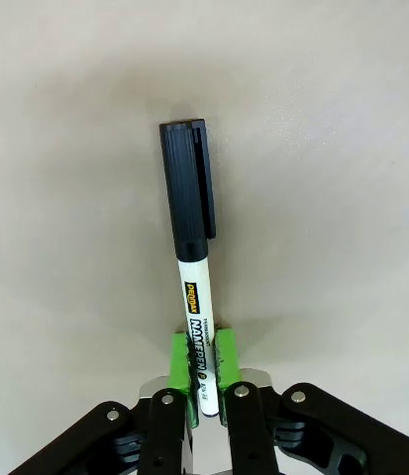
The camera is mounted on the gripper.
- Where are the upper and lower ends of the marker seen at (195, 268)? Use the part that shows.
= (179, 121) and (209, 416)
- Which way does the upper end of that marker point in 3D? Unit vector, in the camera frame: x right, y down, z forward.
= (-0.08, -0.93, -0.35)
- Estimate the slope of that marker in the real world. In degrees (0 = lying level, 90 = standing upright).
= 0°
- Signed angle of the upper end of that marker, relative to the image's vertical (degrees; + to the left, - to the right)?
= 6
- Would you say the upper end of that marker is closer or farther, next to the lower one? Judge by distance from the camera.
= closer
